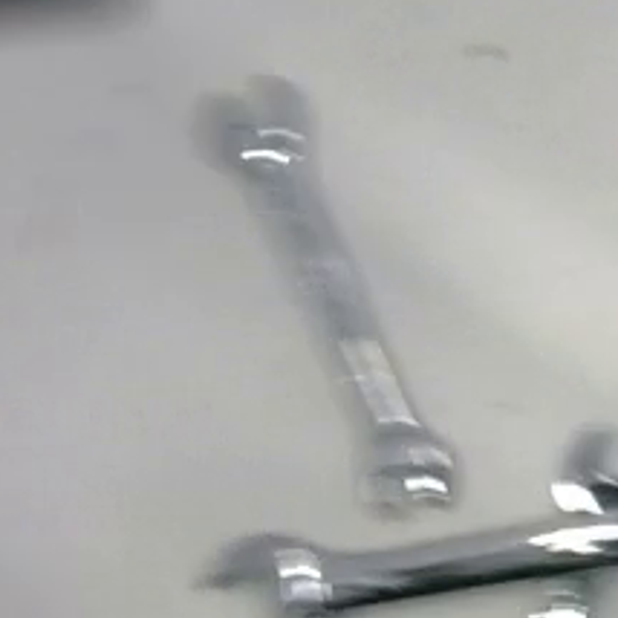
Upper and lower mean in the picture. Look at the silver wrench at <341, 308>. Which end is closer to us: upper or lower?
lower
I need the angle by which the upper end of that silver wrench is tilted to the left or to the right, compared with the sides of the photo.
23 degrees left
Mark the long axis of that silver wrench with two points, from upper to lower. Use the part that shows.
<242, 81> and <429, 511>
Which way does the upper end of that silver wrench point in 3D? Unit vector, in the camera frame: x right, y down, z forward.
x=-0.31, y=-0.83, z=0.47
